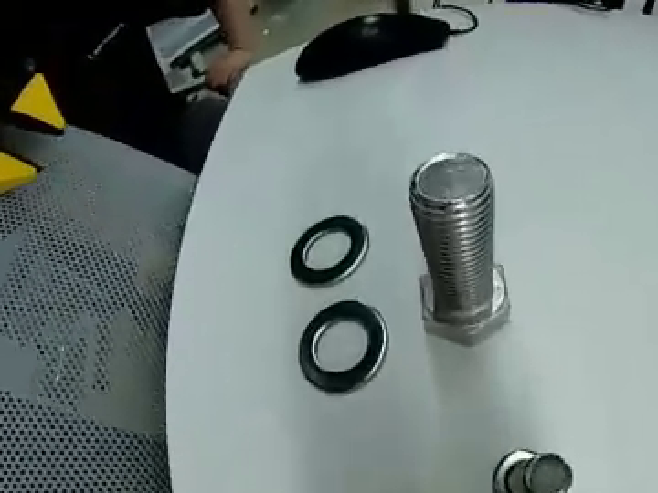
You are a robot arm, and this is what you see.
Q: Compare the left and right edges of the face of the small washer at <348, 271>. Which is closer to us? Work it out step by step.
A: Normal (right, down, forward): (-0.39, -0.58, -0.72)
Result: the right edge
